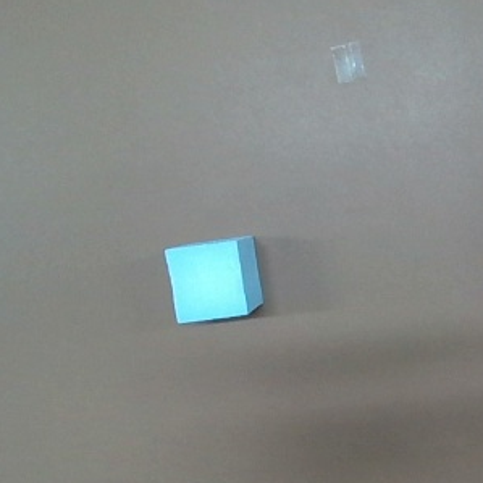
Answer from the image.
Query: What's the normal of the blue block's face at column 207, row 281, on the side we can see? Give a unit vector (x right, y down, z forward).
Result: x=-0.29, y=0.16, z=-0.94
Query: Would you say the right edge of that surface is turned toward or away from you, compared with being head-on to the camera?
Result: toward
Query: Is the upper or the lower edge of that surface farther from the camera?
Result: lower
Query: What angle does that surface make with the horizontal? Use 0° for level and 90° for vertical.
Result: 4°
